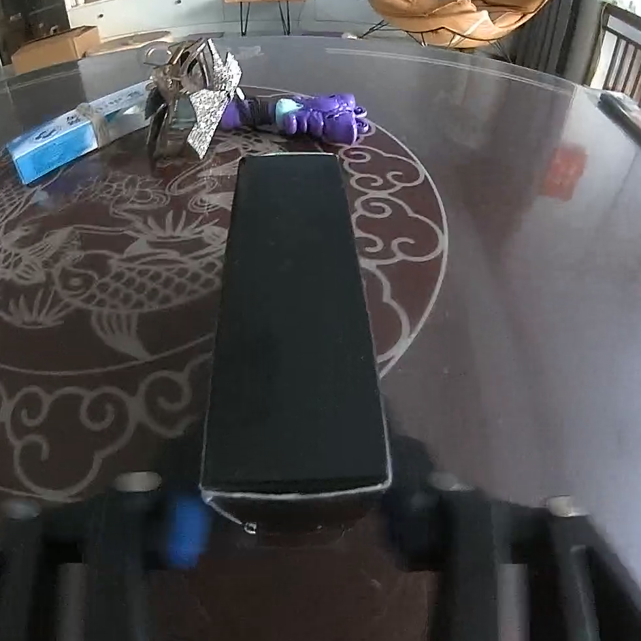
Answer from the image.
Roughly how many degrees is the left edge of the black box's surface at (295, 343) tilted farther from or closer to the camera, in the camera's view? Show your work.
Normal (right, down, forward): (0.04, -0.57, -0.82)
Result: 0 deg.
